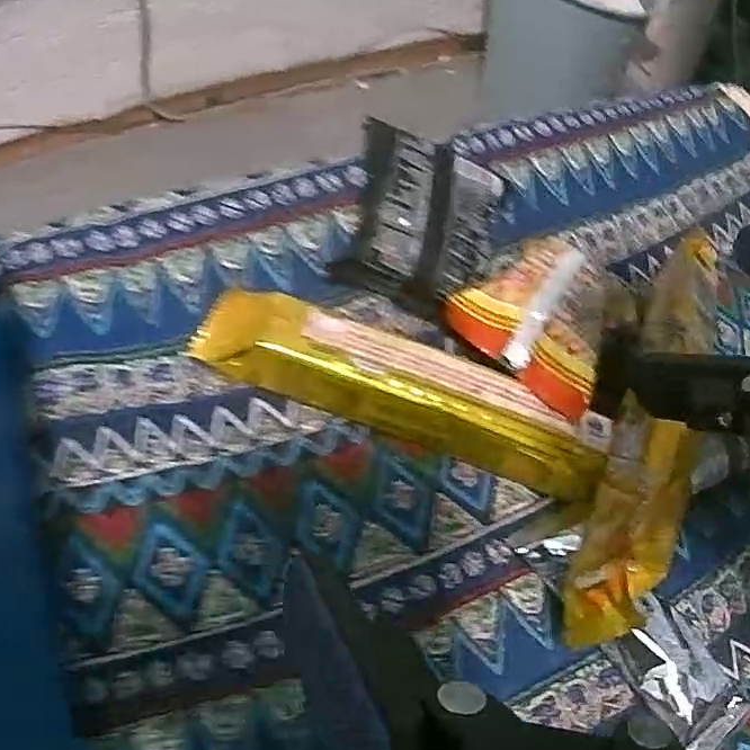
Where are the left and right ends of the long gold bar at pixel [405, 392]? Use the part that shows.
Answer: [201, 310] and [604, 480]
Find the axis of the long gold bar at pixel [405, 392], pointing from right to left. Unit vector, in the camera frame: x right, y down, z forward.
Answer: [-0.93, -0.37, -0.08]
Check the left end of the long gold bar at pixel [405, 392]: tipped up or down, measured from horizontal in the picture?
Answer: up
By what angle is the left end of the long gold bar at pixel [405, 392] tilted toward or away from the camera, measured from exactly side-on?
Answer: 9° toward
